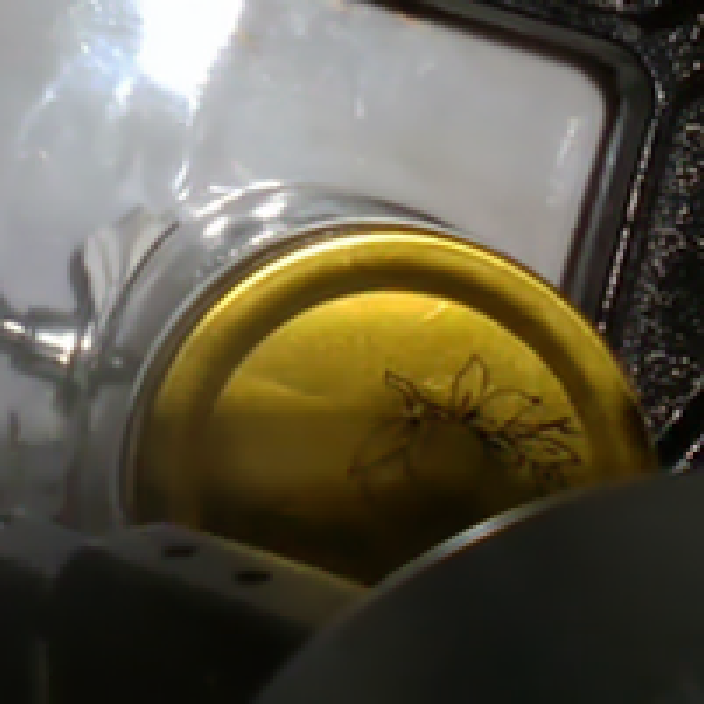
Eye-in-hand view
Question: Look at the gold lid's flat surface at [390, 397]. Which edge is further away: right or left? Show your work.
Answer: Normal (right, down, forward): x=0.17, y=0.13, z=-0.98
Result: right

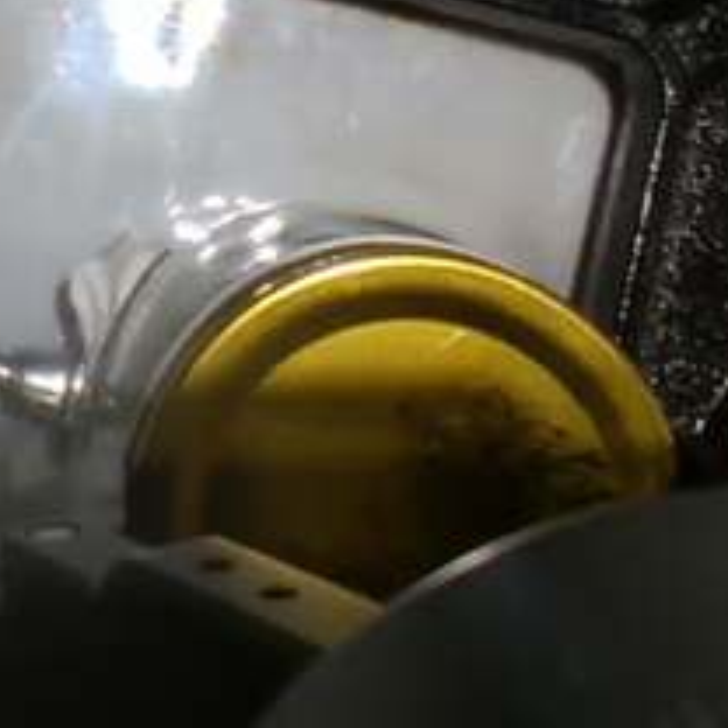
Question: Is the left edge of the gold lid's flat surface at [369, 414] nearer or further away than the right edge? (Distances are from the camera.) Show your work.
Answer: Normal (right, down, forward): x=0.16, y=0.23, z=-0.96
Result: nearer

